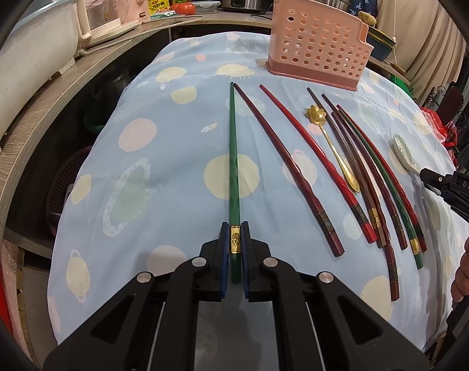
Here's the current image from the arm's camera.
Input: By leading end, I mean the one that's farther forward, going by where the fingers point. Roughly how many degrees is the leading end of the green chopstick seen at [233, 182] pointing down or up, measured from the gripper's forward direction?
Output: up by 42 degrees
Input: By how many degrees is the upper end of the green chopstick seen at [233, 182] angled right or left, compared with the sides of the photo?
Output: left by 2 degrees
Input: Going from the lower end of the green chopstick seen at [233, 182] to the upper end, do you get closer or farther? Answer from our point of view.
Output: farther
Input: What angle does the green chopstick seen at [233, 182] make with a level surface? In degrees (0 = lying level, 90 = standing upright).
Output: 2 degrees
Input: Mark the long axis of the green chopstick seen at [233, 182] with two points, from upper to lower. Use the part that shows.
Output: [231, 82] and [236, 283]
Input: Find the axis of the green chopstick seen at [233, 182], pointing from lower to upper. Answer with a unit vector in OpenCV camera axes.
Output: (-0.02, -0.85, 0.52)
